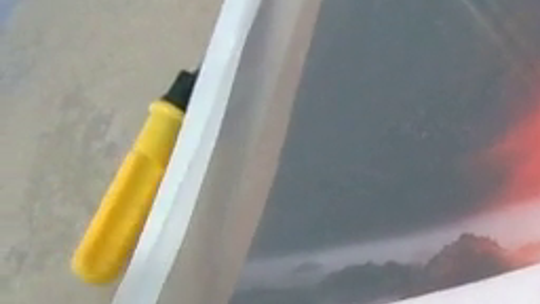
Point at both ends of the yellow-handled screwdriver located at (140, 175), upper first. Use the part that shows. (189, 67) and (91, 283)
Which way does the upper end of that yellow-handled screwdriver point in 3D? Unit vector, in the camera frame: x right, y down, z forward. [0.39, -0.85, 0.34]
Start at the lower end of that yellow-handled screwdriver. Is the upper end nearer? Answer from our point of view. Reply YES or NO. NO
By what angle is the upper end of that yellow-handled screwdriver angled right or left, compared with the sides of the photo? 24 deg right
